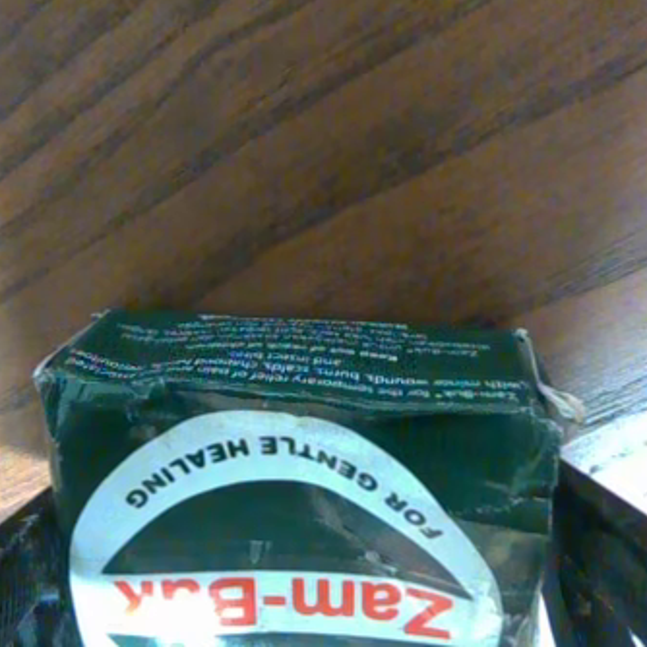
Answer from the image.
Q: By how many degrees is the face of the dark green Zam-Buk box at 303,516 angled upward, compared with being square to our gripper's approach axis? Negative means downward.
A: 11
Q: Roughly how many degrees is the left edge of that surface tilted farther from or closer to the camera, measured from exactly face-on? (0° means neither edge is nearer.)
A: Farther by 5 deg
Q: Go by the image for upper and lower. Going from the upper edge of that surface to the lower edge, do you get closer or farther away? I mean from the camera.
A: Farther away
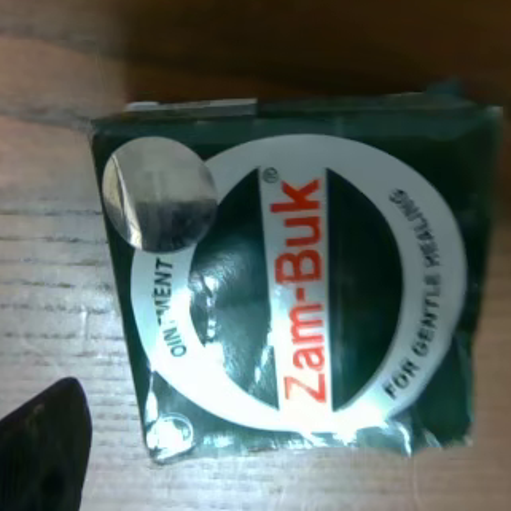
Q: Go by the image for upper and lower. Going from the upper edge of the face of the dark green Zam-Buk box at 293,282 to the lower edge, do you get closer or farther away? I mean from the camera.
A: Farther away
